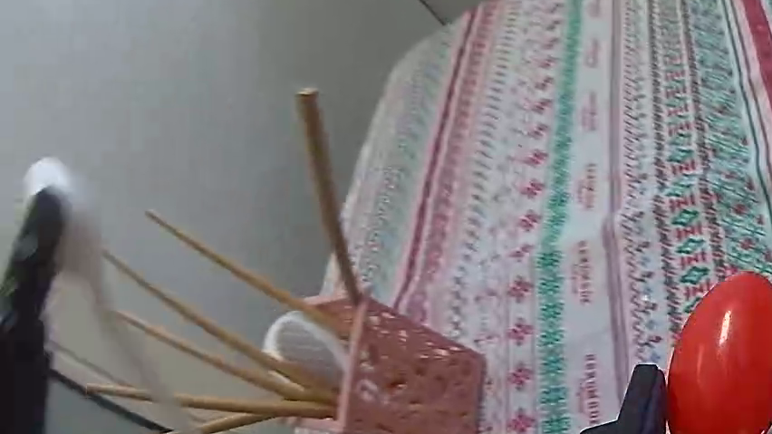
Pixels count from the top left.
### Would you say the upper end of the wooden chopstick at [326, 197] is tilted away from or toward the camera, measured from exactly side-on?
Toward the camera

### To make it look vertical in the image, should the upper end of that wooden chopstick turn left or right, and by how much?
Turn it right by 13 deg

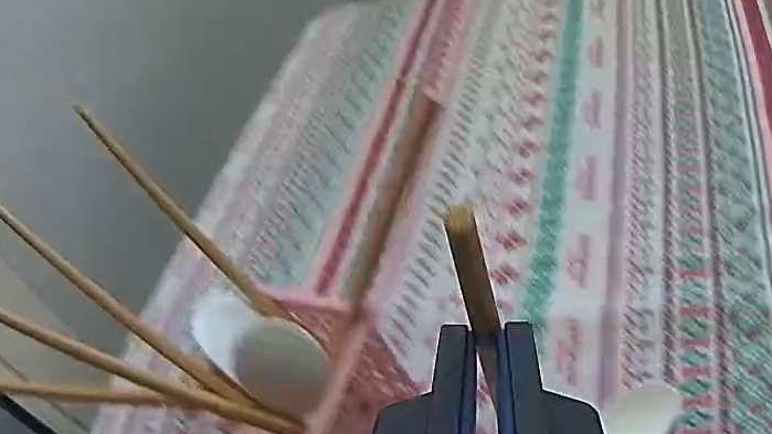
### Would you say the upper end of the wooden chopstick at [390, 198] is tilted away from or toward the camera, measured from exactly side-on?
Toward the camera

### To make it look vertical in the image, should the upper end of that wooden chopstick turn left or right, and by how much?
Turn it left by 21 deg

